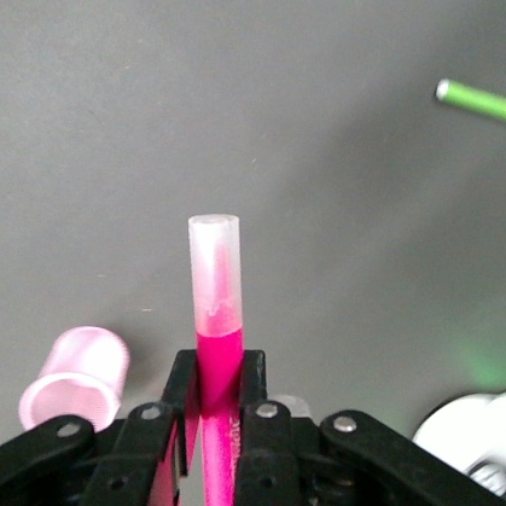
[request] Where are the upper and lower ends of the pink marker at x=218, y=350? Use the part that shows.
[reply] x=215, y=215 and x=222, y=505
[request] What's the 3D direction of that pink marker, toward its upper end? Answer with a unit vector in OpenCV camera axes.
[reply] x=-0.01, y=-0.98, z=-0.18
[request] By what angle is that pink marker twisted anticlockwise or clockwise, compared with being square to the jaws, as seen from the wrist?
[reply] 0°
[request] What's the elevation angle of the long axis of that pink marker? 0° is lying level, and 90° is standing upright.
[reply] 11°
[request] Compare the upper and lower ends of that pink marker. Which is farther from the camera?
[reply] The lower end
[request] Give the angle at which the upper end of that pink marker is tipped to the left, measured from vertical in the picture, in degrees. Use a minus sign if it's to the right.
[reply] 1
